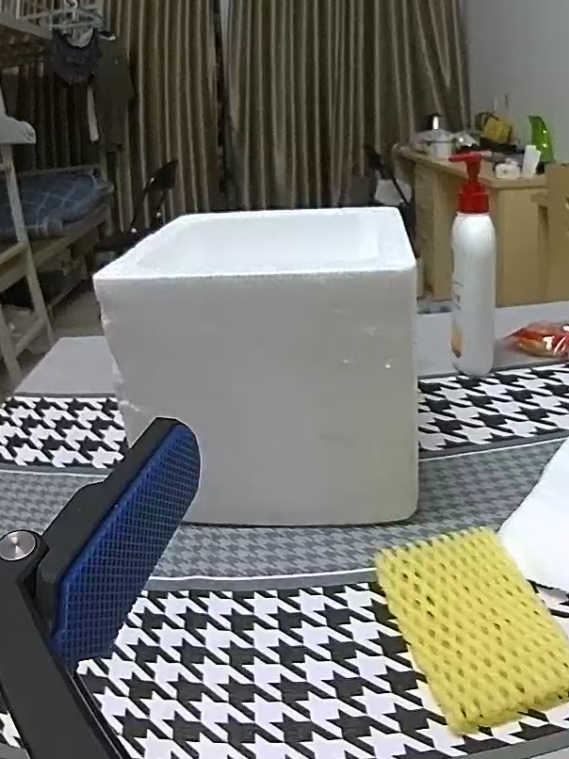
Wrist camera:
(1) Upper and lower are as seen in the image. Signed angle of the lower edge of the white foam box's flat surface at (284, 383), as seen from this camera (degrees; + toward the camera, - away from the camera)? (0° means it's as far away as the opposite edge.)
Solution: -27
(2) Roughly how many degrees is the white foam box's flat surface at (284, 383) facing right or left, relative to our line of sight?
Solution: 7° left
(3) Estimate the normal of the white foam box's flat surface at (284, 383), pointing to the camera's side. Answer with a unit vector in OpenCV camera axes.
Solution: (-0.12, 0.44, -0.89)
